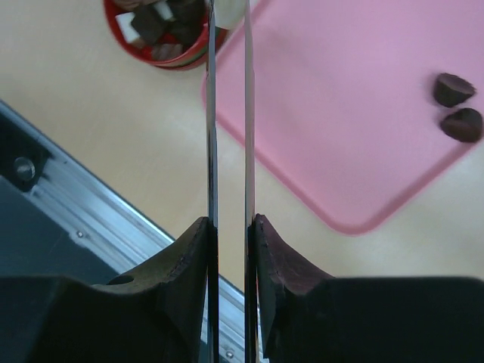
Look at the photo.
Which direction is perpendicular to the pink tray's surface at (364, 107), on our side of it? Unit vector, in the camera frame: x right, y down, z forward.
x=-0.25, y=0.22, z=-0.94
